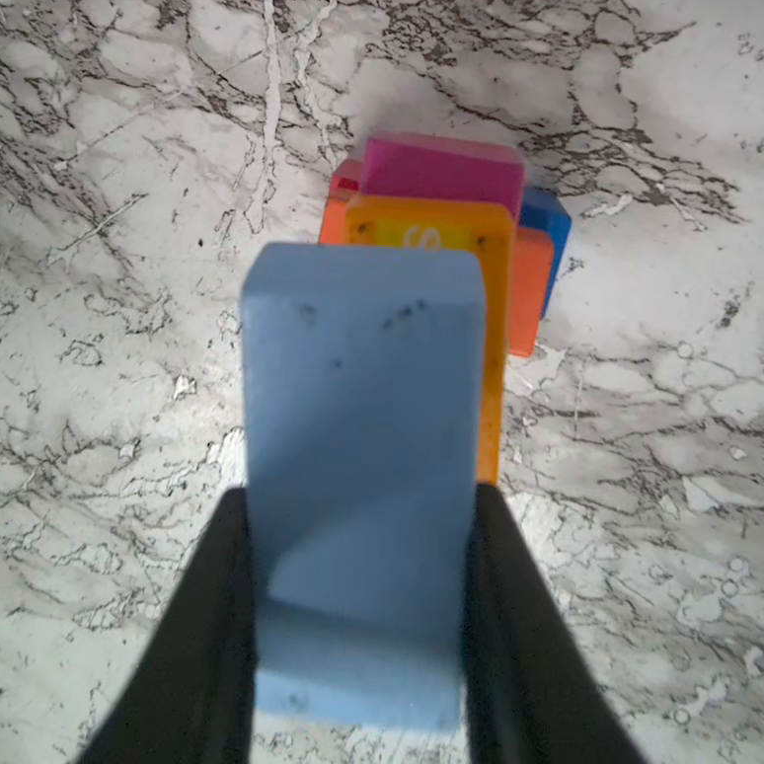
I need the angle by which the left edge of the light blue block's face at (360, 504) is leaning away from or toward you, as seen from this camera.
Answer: Away from me by 6 degrees
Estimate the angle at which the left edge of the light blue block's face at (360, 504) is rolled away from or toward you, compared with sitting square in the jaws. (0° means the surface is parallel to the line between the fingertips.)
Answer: Away from me by 5 degrees
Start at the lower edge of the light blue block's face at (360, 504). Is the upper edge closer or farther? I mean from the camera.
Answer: Closer
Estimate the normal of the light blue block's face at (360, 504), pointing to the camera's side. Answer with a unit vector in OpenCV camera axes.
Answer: (-0.06, 0.47, -0.88)
